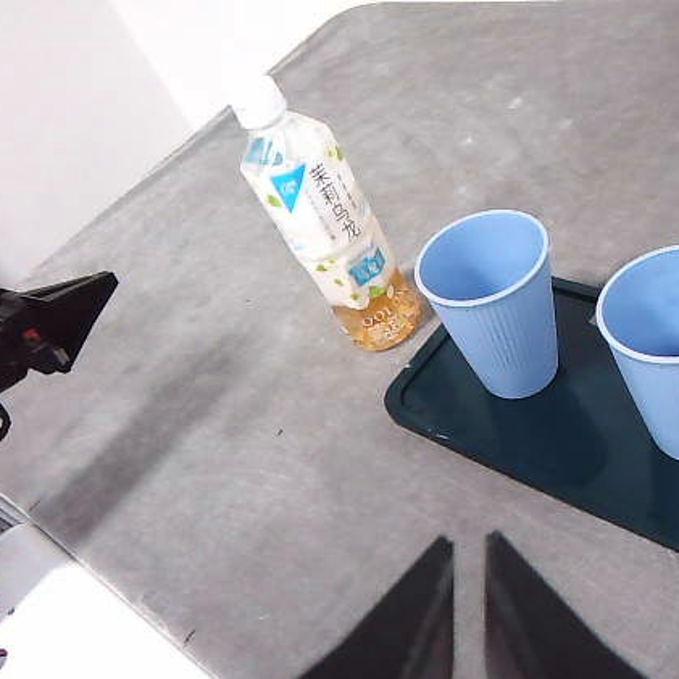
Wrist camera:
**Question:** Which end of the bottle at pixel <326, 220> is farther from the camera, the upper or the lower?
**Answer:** lower

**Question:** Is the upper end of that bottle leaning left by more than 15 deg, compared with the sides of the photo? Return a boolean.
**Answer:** true

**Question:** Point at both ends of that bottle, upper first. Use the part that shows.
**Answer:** <248, 80> and <395, 344>

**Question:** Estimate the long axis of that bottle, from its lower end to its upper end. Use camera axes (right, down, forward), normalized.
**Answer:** (-0.39, -0.62, -0.68)

